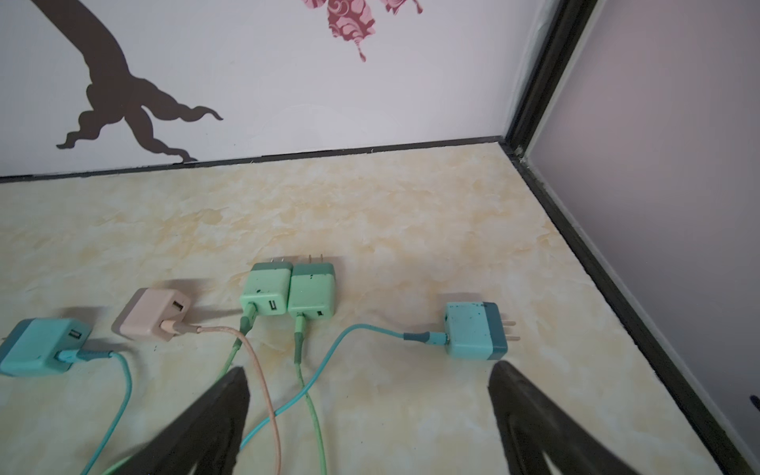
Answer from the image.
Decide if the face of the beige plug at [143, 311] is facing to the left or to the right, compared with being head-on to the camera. left
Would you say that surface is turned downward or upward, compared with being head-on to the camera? up
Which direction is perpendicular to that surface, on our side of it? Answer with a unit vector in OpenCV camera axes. [-0.10, -0.62, -0.78]
